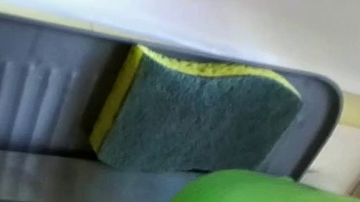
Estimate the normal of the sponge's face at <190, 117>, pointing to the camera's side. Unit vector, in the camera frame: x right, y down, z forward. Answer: [0.35, 0.51, -0.78]
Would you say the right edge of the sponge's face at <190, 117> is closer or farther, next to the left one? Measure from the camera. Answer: farther
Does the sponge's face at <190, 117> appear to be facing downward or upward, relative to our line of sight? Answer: downward
